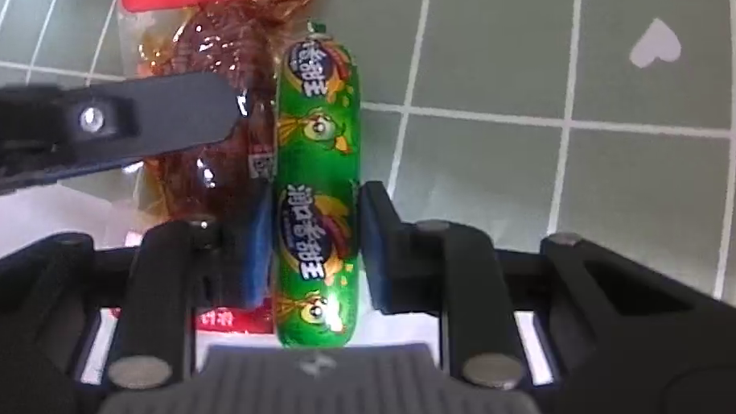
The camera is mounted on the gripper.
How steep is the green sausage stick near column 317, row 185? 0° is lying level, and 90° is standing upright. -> 3°.
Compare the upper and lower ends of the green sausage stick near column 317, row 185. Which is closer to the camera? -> The lower end.
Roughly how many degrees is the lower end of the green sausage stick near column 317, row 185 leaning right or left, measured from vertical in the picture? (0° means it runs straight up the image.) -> 0°.
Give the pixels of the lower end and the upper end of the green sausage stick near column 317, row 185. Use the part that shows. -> column 318, row 346 and column 317, row 22
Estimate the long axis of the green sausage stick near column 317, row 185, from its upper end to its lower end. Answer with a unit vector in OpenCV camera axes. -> [0.02, 0.99, -0.10]
